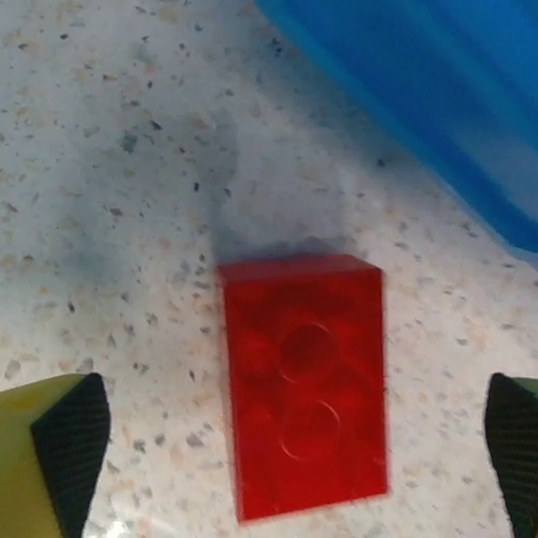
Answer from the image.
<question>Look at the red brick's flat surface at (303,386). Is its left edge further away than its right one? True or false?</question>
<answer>False</answer>
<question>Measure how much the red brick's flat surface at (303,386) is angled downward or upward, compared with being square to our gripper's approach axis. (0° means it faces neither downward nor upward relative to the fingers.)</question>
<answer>Up by 22 degrees</answer>
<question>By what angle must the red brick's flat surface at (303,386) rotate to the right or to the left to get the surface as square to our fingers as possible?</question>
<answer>Turn it left by 16 degrees</answer>
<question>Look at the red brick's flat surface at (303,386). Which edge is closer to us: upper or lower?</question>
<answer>Upper</answer>
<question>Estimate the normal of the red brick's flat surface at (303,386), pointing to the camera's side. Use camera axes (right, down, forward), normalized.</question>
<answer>x=0.20, y=0.19, z=-0.96</answer>
